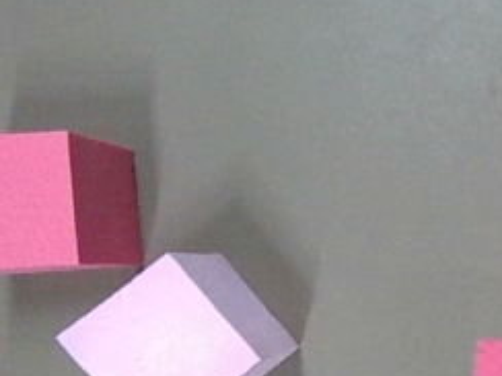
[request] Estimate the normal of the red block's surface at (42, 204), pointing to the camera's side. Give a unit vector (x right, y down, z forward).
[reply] x=-0.31, y=-0.07, z=-0.95
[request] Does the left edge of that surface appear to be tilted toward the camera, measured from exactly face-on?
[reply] no
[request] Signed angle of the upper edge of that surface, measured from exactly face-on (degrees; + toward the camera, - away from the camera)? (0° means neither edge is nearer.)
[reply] -3
